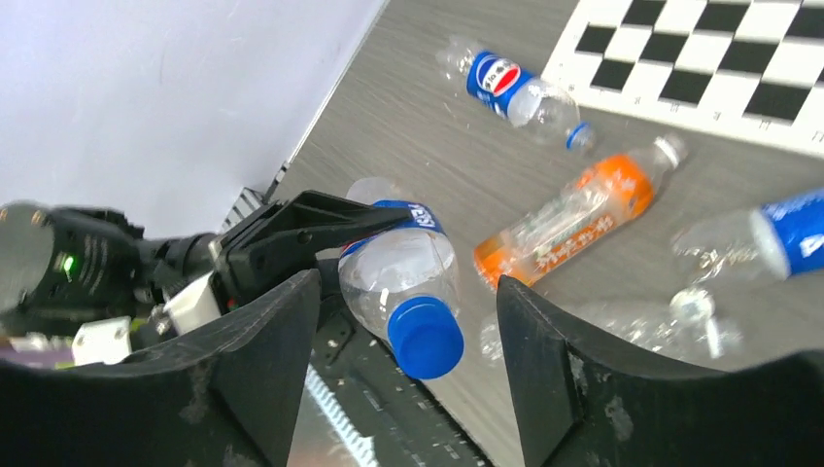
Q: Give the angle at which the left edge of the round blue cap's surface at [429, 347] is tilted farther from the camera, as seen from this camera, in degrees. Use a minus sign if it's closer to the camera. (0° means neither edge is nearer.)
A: -8
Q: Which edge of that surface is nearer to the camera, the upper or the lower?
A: The upper edge
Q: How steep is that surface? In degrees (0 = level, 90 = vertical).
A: 51 deg
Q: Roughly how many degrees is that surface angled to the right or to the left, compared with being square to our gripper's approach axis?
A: 6 deg to the right
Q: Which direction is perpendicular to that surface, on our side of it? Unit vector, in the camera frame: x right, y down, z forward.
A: x=0.08, y=0.30, z=-0.95
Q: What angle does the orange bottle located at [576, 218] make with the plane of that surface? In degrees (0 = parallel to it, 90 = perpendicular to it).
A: 10 deg
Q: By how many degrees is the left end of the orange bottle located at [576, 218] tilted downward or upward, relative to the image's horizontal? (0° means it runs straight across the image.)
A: 35 deg downward
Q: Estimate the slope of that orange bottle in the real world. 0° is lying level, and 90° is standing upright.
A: 2 deg
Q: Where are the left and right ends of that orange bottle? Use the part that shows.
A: [485, 282] and [683, 143]
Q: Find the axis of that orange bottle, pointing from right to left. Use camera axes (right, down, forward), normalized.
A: x=-0.75, y=0.59, z=0.31
